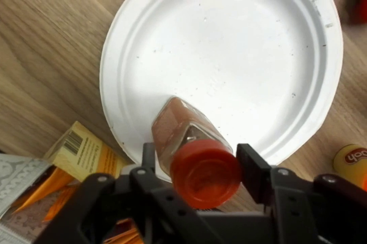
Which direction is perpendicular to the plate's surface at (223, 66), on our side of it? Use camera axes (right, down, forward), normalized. x=0.19, y=0.35, z=-0.92
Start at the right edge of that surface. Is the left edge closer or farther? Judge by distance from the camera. closer
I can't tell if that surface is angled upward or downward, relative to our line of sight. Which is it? downward
